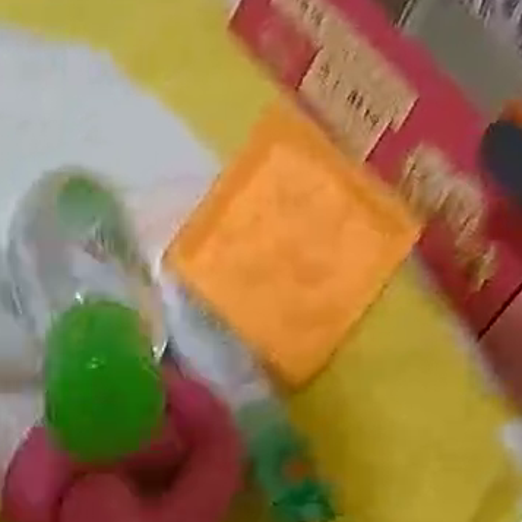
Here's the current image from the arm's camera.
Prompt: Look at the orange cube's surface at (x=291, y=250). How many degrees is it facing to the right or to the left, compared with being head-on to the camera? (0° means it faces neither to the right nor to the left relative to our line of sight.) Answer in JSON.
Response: {"direction": "left", "degrees": 7}

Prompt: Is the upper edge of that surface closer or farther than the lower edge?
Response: closer

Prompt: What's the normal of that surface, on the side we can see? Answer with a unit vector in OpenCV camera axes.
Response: (-0.15, 0.16, -0.98)

